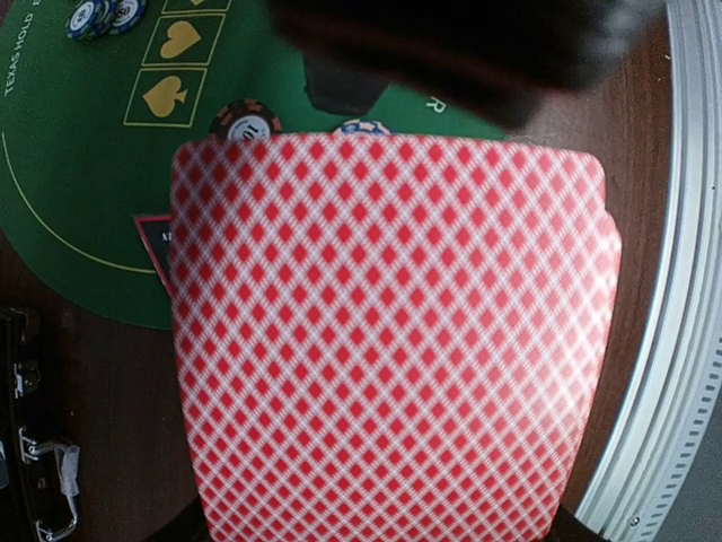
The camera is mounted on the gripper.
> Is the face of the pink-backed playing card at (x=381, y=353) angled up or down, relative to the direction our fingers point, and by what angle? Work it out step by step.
Normal (right, down, forward): x=-0.03, y=0.08, z=-1.00
Fingers: x=0.03, y=-0.38, z=0.92
Result: 18 degrees up
